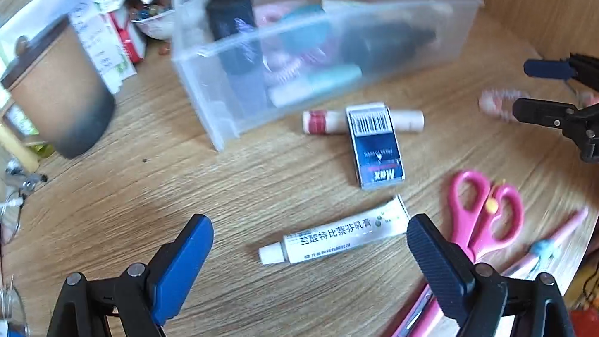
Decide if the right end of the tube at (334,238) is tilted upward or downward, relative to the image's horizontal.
upward
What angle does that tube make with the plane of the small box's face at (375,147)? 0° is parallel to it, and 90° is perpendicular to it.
8 degrees
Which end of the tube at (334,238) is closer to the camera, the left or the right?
the left end
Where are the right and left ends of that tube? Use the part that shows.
(408,214) and (259,256)
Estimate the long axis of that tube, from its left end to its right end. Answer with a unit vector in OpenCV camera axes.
(0.97, -0.22, 0.12)
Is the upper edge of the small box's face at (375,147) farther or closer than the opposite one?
farther
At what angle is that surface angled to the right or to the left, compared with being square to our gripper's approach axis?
3 degrees to the left
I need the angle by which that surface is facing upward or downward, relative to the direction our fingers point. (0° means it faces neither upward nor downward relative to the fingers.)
31 degrees upward
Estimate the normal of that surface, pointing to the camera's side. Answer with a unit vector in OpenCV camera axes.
(-0.08, -0.20, -0.98)
